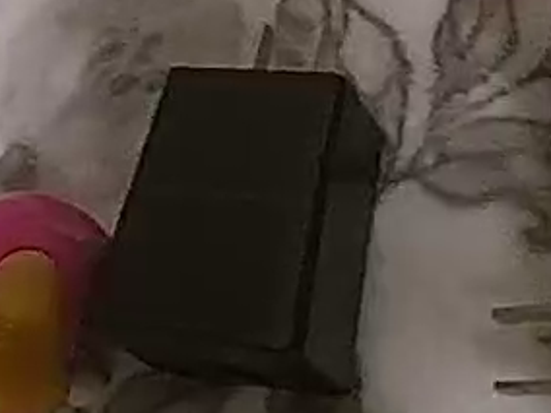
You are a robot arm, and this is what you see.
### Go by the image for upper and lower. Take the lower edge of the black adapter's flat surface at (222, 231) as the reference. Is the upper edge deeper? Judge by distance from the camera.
yep

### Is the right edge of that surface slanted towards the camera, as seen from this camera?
yep

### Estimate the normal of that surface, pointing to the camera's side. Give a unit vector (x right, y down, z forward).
(-0.38, -0.41, -0.83)

